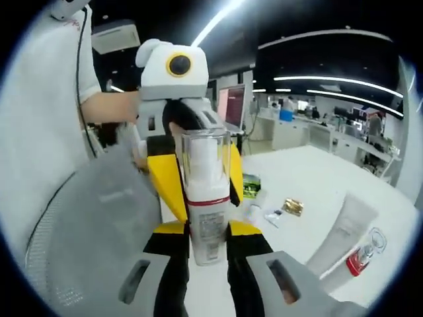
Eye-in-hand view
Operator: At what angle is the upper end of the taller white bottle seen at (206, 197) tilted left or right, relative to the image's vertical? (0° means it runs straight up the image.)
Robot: 1 degree left
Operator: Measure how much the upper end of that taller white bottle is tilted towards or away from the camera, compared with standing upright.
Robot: 13 degrees away from the camera
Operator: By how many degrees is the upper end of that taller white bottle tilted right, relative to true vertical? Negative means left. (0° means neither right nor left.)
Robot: -1
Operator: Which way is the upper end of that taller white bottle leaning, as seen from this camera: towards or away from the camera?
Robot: towards the camera
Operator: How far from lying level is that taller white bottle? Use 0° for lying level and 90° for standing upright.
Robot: 77 degrees
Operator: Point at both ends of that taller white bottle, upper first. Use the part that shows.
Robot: (205, 129) and (208, 265)
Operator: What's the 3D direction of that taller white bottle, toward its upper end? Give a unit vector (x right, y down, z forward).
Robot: [-0.01, -0.99, -0.17]
